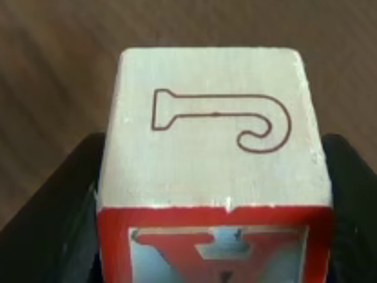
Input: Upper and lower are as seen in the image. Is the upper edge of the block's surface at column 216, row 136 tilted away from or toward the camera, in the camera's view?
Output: away from the camera
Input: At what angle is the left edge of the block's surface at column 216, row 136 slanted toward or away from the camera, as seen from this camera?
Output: toward the camera by 2°
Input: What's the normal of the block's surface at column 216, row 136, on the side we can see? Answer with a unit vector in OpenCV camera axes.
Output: x=-0.01, y=-0.63, z=-0.77
